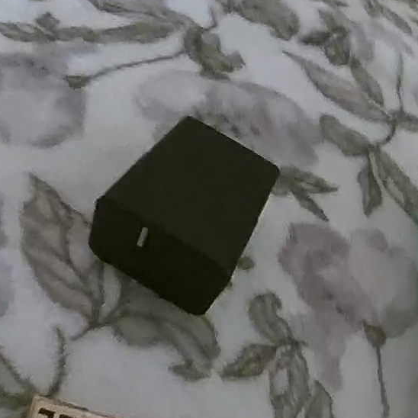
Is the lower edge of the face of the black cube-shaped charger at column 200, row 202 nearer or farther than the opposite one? nearer
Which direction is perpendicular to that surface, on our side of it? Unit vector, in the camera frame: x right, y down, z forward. [0.30, -0.63, -0.72]
